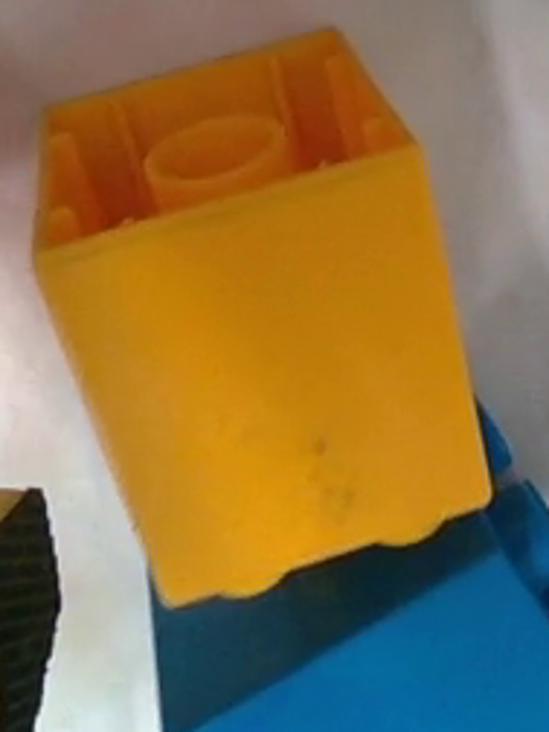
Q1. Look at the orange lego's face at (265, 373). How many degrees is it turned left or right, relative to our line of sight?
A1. 11 degrees right

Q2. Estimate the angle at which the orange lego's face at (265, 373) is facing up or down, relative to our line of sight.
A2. 34 degrees down

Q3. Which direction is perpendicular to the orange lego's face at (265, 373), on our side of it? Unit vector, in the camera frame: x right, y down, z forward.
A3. (0.16, 0.55, -0.82)

